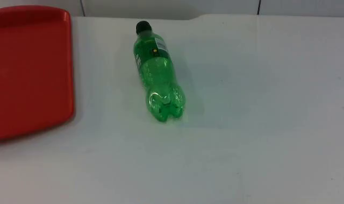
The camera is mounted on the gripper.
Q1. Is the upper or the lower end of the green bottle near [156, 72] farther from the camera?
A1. upper

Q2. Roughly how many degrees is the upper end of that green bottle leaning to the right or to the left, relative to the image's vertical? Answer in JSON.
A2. {"direction": "left", "degrees": 17}

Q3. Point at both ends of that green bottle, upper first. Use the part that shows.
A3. [141, 21] and [171, 119]

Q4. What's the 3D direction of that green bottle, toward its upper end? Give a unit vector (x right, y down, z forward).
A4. (-0.23, -0.74, 0.64)

